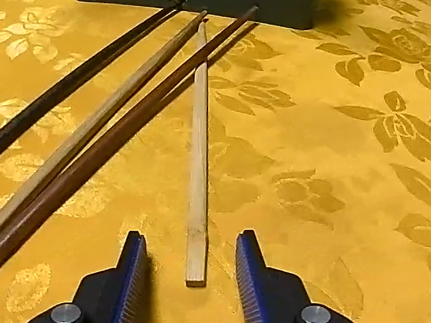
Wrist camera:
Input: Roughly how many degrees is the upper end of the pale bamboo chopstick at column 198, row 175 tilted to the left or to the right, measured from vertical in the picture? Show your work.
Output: Ends: upper column 201, row 62; lower column 196, row 287
Result: to the right by 1 degree
